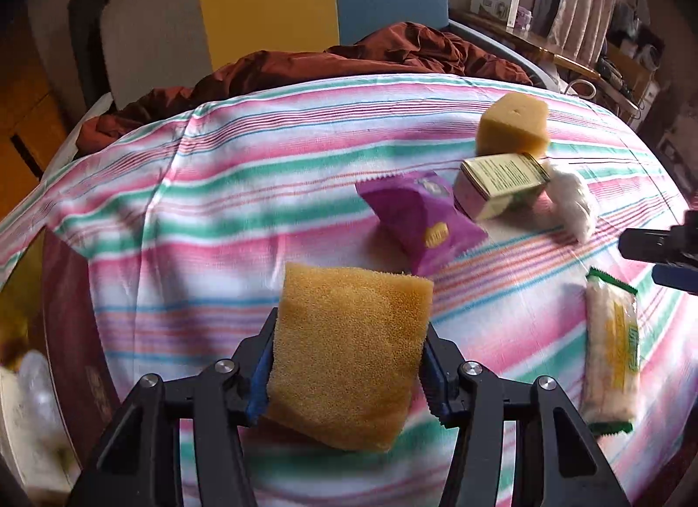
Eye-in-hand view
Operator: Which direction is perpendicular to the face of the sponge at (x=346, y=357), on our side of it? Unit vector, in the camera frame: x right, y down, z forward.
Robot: (0.00, -0.38, -0.92)
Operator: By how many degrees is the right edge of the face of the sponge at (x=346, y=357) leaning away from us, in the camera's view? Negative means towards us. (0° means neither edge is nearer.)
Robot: -1
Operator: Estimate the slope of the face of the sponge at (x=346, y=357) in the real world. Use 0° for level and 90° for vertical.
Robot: 8°.
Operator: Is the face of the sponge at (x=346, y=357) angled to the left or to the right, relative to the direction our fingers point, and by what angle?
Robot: 2° left.
